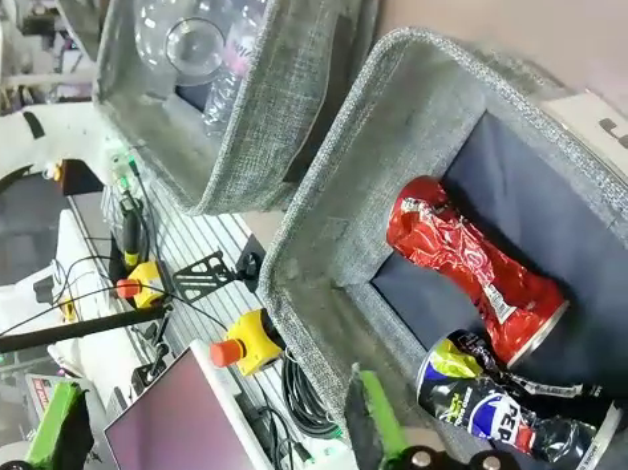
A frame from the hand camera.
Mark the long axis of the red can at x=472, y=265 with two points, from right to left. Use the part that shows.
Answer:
x=546, y=336 and x=395, y=198
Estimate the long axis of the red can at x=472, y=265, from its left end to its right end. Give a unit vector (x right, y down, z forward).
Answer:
[0.57, 0.58, -0.58]
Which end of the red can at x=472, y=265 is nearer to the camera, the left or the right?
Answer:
the right end
